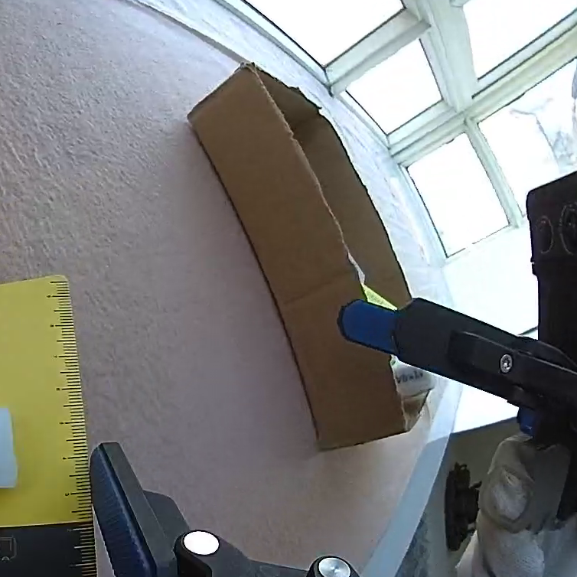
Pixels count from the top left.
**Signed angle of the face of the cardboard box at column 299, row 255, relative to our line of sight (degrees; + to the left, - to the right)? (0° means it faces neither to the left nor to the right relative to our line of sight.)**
25

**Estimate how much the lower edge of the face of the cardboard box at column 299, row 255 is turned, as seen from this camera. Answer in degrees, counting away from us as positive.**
5

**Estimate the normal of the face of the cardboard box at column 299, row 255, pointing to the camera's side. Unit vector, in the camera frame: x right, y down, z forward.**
(-0.44, 0.13, -0.89)

